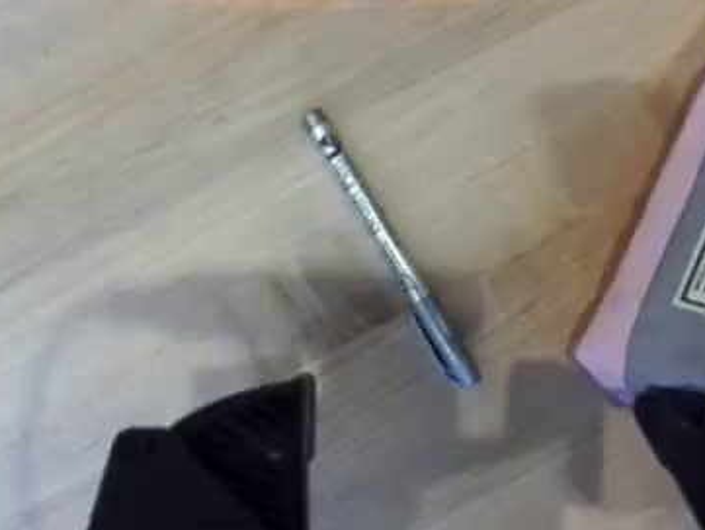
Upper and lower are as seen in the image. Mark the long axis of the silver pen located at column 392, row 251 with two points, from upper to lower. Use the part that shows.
column 310, row 111 and column 470, row 386
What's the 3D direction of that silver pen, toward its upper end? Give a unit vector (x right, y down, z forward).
(-0.51, -0.86, 0.10)
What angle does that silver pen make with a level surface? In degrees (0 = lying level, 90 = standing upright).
0 degrees.
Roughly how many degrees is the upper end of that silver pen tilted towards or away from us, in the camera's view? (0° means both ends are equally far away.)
Away by 5 degrees.
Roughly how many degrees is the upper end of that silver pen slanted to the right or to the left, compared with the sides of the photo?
Left by 30 degrees.
